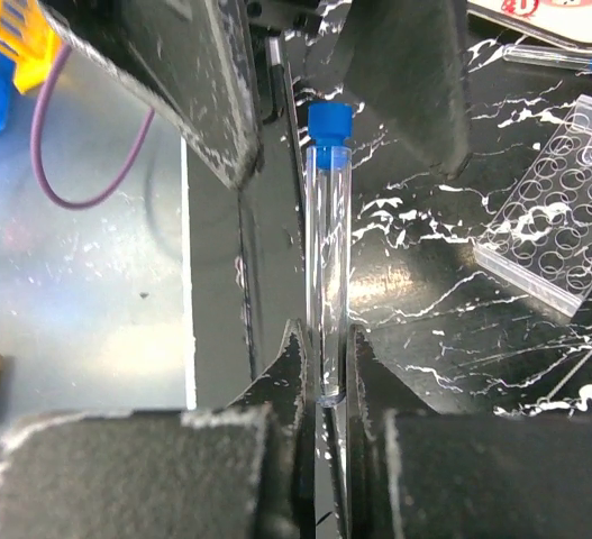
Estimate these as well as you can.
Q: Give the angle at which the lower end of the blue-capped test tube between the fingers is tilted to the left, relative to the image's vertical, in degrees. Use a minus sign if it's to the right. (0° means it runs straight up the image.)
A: -1
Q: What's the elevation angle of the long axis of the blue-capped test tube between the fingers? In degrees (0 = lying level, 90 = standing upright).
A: 21°
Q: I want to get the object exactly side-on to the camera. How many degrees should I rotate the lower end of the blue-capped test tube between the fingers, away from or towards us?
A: turn it towards us by 3°
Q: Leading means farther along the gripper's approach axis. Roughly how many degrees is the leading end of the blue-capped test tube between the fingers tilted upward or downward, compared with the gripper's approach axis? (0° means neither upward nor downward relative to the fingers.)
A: up by 45°
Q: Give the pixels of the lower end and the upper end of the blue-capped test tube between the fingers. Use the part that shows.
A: (329, 405) and (326, 102)
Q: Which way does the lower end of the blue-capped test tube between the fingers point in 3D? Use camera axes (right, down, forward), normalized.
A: (0.02, 1.00, 0.07)
